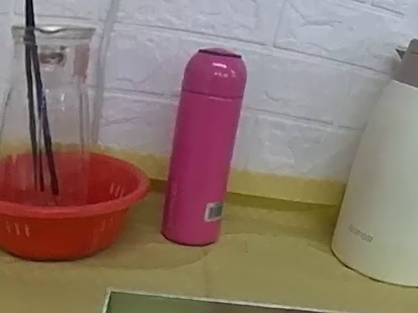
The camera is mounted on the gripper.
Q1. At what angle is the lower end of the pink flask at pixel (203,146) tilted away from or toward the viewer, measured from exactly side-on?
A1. 12 degrees away.

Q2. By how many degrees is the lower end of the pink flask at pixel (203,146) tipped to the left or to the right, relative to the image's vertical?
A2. 9 degrees left.

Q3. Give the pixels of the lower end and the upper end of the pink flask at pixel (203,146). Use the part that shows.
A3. (189,245) and (220,48)

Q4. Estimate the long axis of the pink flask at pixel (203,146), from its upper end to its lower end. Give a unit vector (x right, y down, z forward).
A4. x=-0.14, y=0.96, z=0.23

